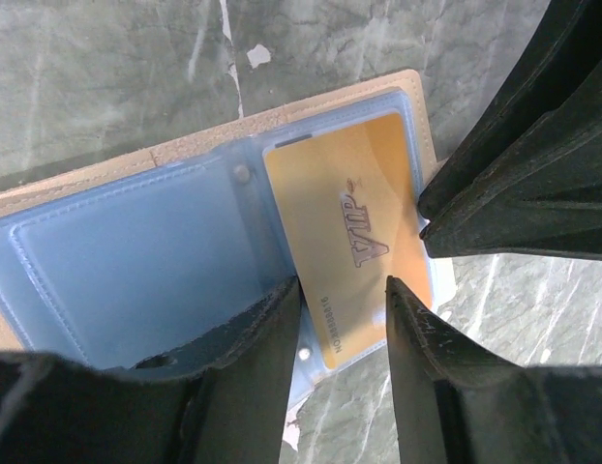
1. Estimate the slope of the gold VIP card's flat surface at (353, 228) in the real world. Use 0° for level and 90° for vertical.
2 deg
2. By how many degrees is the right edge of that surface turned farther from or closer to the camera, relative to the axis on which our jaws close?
farther from the camera by 32 deg
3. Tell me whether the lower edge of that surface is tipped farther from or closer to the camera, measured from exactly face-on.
farther from the camera
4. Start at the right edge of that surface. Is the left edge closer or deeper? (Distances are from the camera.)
closer
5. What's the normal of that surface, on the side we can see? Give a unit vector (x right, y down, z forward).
[0.41, 0.18, -0.89]
